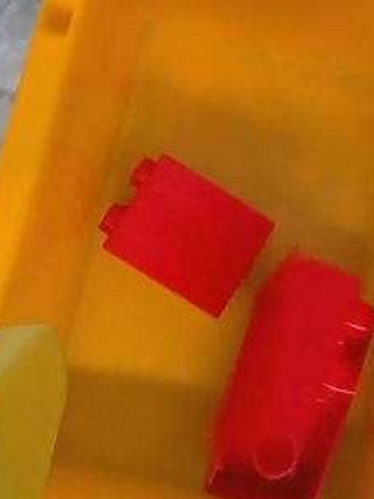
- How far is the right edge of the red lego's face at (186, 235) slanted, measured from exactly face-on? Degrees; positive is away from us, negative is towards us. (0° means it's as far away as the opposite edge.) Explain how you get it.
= Normal (right, down, forward): [-0.03, 0.04, -1.00]
Result: -2
